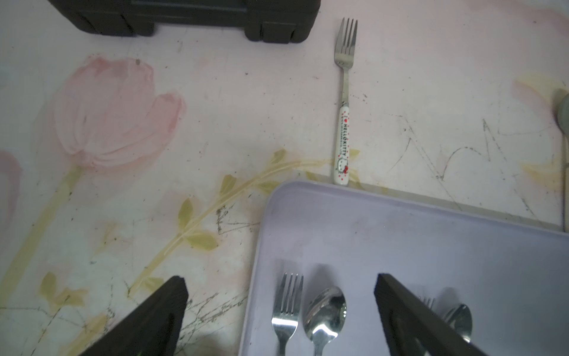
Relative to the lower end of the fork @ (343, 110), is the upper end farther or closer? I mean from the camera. Farther.
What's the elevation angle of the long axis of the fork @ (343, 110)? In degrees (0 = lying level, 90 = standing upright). 4°.
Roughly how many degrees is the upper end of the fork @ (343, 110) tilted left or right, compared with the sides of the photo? Right by 2°.
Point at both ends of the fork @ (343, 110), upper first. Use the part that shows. (346, 18) and (341, 185)
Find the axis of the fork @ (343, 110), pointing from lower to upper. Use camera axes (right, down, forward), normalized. [0.11, -0.96, 0.25]
